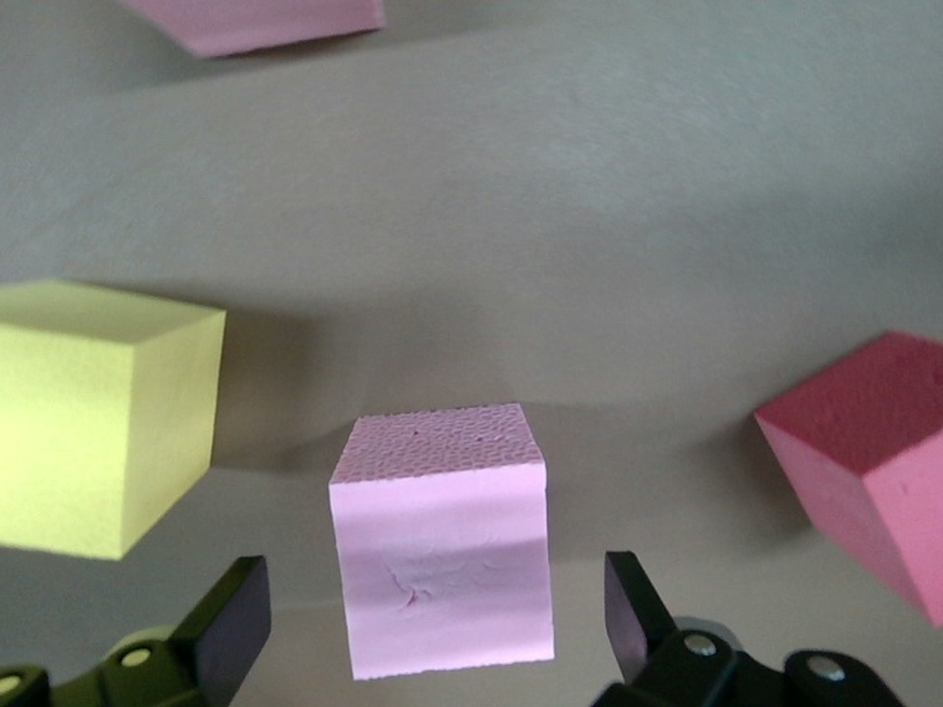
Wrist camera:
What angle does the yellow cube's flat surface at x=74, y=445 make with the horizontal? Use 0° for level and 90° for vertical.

1°

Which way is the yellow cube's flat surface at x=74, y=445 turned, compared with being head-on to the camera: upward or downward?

down

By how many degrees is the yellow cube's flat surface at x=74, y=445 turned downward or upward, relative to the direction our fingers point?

down by 6°

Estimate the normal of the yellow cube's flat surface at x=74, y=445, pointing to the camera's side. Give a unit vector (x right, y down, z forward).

x=0.06, y=0.21, z=-0.98

